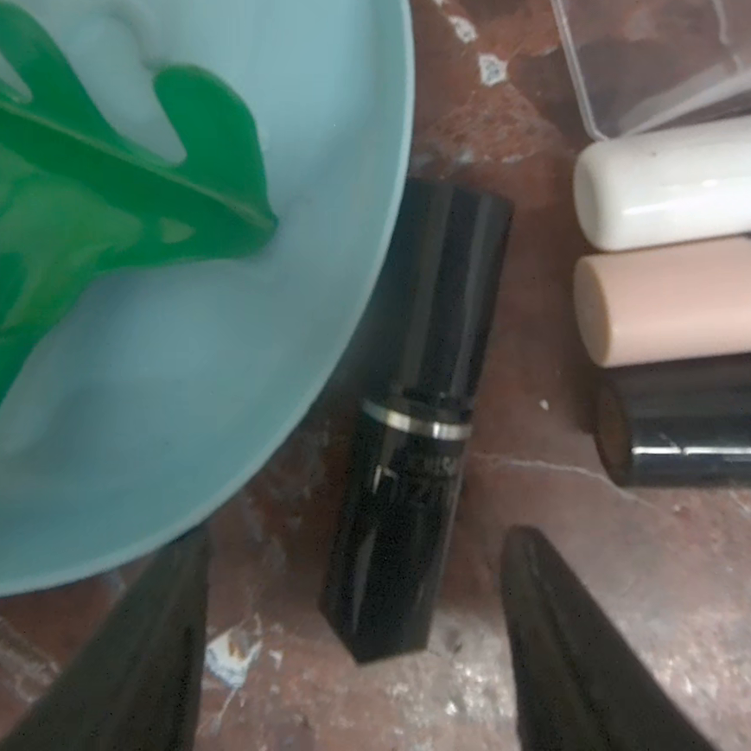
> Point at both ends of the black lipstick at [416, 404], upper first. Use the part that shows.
[459, 186] and [365, 664]
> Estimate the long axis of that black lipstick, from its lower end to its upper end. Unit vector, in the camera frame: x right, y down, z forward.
x=0.22, y=-0.97, z=-0.12
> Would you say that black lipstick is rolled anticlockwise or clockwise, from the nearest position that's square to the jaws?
Clockwise
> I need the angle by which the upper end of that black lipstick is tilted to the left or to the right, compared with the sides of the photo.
11° to the right
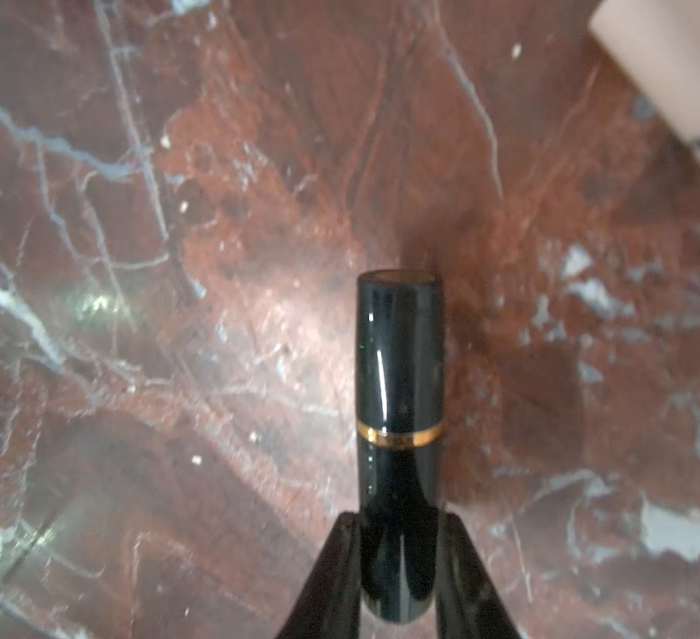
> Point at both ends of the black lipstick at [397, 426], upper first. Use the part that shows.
[396, 270] and [399, 622]
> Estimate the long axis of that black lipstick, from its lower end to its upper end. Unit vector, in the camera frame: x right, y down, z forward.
x=-0.04, y=-0.98, z=-0.21
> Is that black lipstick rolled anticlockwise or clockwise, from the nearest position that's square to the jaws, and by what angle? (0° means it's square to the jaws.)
1° anticlockwise
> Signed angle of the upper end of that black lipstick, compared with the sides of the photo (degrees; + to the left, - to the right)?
0
